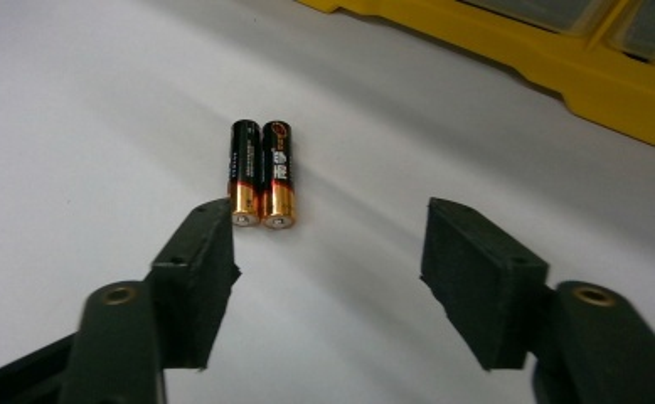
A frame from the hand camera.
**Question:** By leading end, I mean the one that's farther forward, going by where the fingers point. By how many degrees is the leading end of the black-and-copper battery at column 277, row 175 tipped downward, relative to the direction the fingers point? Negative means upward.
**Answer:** -45

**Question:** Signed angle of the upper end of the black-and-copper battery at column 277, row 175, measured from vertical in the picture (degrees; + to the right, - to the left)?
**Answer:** -1

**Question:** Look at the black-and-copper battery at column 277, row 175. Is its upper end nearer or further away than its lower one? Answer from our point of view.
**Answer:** Further away.

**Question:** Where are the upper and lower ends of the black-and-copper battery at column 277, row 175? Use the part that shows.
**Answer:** column 276, row 121 and column 278, row 228

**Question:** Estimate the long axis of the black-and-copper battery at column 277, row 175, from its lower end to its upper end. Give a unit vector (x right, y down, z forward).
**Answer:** [-0.08, -0.89, 0.45]

